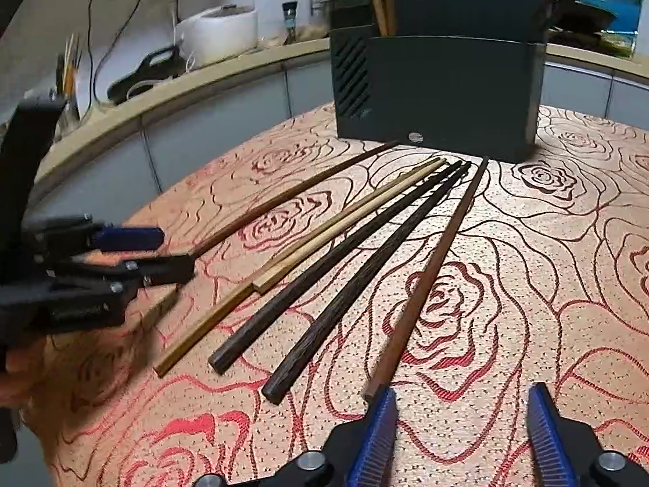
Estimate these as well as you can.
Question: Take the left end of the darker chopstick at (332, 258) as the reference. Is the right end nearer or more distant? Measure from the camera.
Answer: more distant

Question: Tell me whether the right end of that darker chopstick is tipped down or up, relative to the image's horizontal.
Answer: up

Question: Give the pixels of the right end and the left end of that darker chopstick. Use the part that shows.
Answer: (463, 161) and (213, 368)

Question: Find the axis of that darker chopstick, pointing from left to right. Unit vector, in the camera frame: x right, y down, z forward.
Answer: [0.67, -0.50, 0.55]

